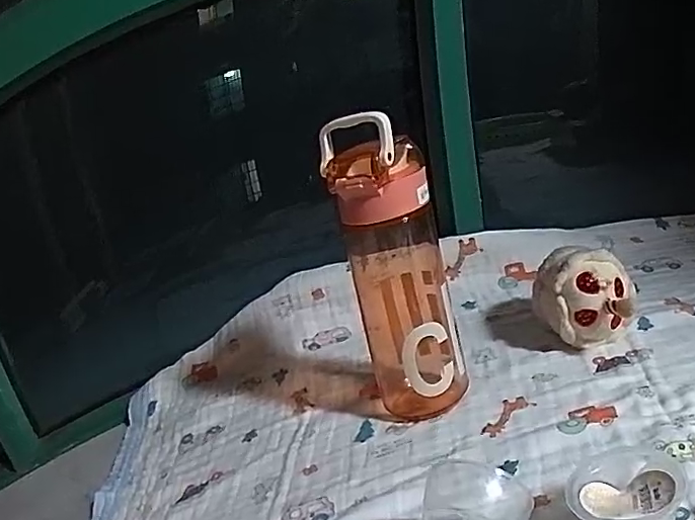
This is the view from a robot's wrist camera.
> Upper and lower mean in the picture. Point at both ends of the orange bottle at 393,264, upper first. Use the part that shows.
363,110 and 433,418
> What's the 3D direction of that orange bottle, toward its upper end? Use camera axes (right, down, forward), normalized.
[-0.28, -0.93, -0.26]
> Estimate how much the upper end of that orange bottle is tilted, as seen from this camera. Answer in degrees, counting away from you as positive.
-18
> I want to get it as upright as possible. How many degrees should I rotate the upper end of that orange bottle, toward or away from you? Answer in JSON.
{"turn": "toward", "degrees": 1}
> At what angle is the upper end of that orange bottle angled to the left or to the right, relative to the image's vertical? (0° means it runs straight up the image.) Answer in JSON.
{"direction": "left", "degrees": 13}
